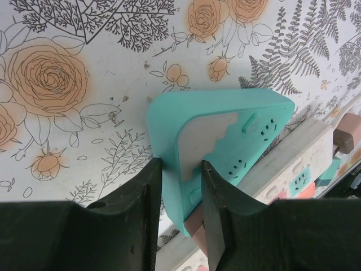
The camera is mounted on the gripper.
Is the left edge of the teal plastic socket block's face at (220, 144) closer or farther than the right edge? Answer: closer
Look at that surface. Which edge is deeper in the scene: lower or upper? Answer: lower
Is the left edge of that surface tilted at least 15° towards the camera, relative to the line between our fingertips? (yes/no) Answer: yes
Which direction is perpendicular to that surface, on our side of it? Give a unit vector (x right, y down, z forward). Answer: (0.56, 0.48, -0.67)
